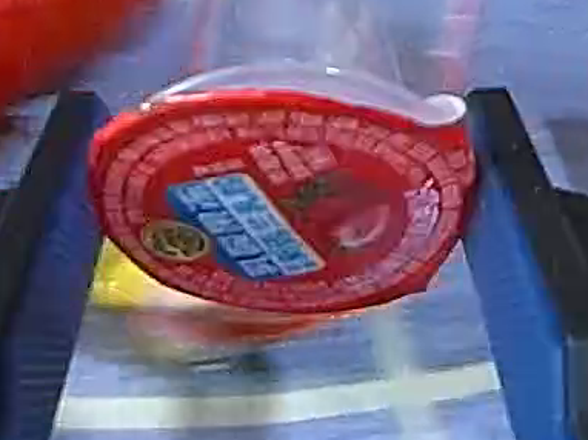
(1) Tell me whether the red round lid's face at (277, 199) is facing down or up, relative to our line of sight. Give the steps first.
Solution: Normal (right, down, forward): x=-0.01, y=0.75, z=-0.66
Result: Down.
